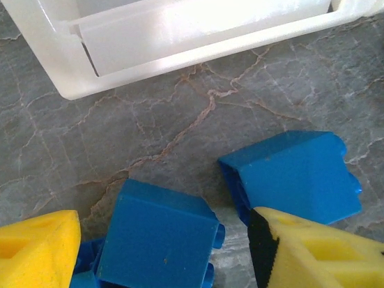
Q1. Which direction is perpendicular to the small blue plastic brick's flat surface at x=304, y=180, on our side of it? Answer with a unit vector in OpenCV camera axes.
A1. x=0.12, y=0.06, z=-0.99

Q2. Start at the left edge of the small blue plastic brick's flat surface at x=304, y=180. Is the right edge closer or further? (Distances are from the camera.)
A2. further

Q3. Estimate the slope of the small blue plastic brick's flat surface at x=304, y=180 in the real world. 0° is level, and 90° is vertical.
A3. 1°

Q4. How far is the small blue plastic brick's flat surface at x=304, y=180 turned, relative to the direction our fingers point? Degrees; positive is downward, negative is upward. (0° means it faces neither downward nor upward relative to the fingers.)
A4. -27

